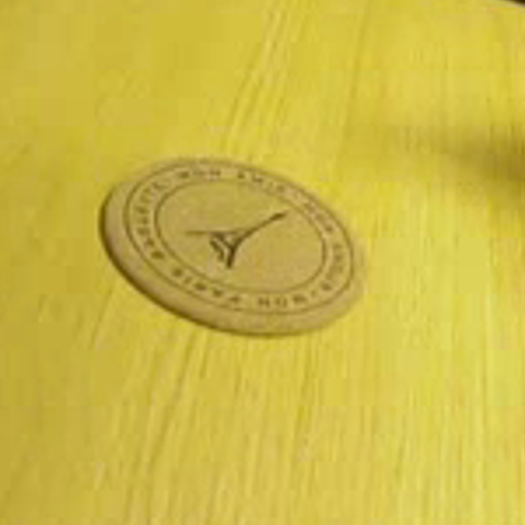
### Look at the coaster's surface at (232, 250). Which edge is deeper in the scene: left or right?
Right

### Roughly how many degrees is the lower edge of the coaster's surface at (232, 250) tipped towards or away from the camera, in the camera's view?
50° towards

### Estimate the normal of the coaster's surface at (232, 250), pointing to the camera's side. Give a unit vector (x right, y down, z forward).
(0.33, -0.72, -0.62)

